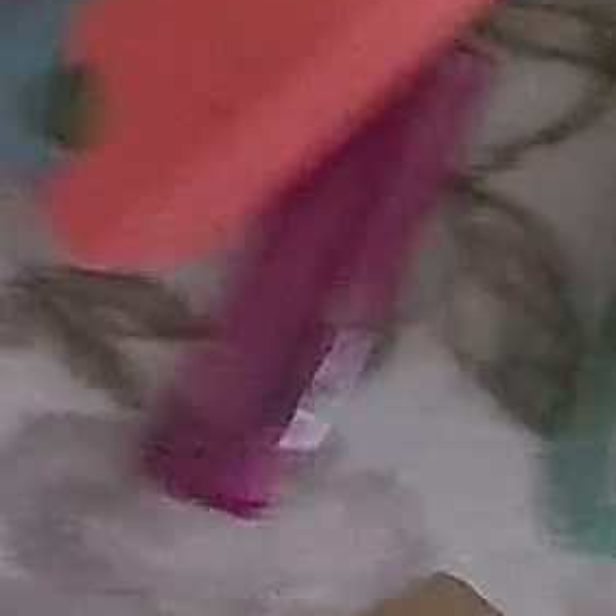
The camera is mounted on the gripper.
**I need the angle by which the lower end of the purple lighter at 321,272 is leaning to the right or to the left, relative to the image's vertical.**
33° left

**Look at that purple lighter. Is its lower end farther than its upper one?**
Yes

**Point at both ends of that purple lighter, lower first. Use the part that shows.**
168,495 and 462,37

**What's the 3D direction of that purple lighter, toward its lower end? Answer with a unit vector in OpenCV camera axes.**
(-0.45, 0.78, 0.43)

